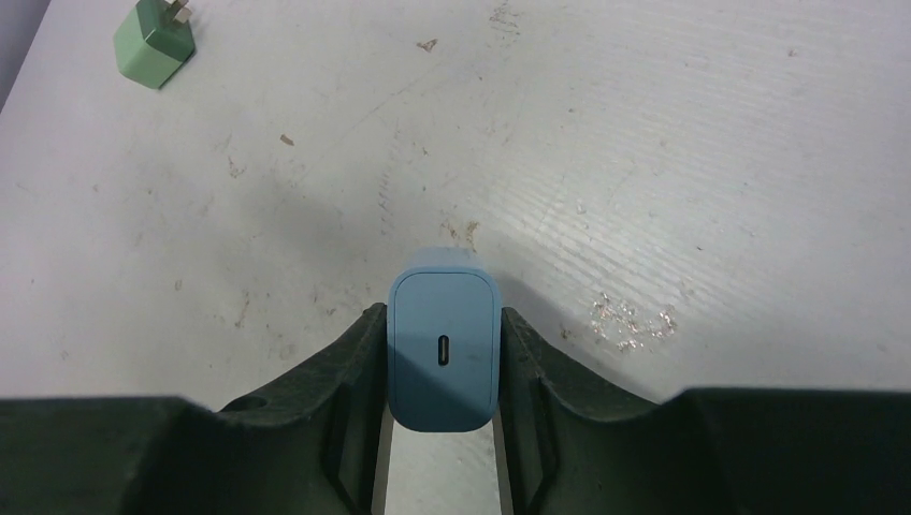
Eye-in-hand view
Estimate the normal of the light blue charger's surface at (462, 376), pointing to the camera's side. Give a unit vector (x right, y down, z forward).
(0.03, 0.13, -0.99)
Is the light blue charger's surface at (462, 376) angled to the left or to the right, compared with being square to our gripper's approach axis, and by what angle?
To the right by 1 deg.
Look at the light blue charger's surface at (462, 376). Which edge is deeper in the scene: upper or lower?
The lower edge.
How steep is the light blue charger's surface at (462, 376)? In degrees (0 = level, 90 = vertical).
33 deg.
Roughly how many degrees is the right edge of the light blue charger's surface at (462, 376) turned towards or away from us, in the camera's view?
Away from us by 3 deg.
